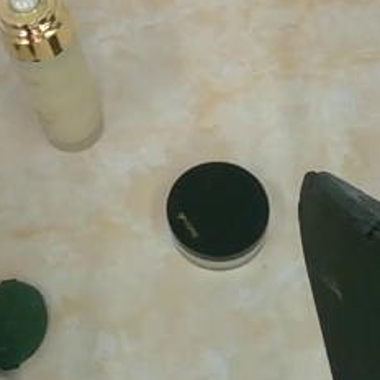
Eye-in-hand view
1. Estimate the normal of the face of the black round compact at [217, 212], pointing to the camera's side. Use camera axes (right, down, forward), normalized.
[-0.06, -0.38, -0.92]
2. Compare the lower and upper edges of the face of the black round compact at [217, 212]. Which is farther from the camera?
upper
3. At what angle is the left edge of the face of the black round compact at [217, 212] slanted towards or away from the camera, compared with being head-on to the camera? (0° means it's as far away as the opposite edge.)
away by 2°
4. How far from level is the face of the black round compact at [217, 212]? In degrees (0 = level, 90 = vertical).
1°
